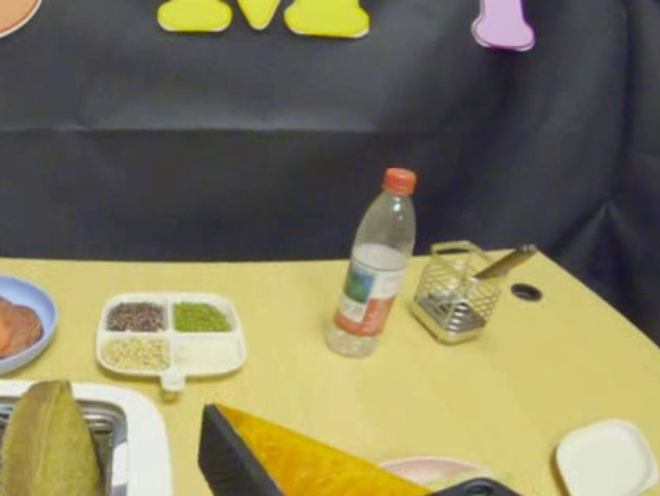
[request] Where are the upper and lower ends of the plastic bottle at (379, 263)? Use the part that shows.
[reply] (401, 168) and (347, 356)
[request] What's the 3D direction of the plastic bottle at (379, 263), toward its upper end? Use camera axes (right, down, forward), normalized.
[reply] x=0.20, y=-0.94, z=-0.29
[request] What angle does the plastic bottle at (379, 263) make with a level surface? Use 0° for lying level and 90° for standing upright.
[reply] 83 deg
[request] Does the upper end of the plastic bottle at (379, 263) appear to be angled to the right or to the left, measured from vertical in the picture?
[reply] right
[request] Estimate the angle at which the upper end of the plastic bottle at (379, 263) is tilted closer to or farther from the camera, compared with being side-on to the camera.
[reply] closer by 18 deg
